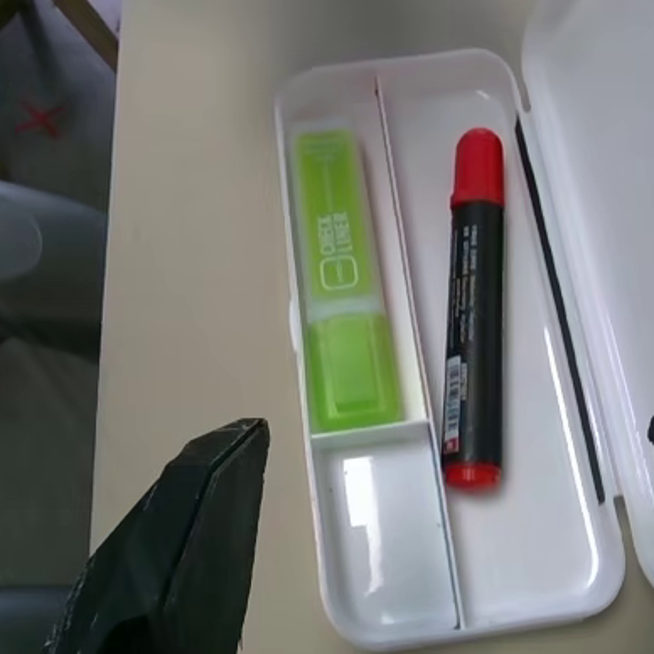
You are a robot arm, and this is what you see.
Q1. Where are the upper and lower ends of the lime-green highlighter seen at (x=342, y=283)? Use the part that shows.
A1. (x=324, y=128) and (x=358, y=428)

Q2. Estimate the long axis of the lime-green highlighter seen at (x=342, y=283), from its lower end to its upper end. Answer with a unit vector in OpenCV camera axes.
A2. [-0.09, -0.91, 0.40]

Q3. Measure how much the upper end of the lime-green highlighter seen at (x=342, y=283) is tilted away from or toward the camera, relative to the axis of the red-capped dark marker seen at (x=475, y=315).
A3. 1 deg away

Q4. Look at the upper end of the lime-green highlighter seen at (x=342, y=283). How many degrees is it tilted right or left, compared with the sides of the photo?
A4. 7 deg left

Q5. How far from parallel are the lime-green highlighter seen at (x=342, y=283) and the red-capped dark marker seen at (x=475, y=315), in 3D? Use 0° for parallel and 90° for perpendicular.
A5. 10 deg

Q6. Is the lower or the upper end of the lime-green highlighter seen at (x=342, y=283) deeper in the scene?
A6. Upper

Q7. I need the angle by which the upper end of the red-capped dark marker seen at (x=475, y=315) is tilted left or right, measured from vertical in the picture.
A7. 1 deg right

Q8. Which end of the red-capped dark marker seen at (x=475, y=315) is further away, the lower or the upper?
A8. Upper

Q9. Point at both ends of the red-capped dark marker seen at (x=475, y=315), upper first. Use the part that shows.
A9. (x=479, y=128) and (x=471, y=489)

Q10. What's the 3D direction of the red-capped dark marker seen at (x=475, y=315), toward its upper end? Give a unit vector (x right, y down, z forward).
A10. [0.09, -0.92, 0.38]

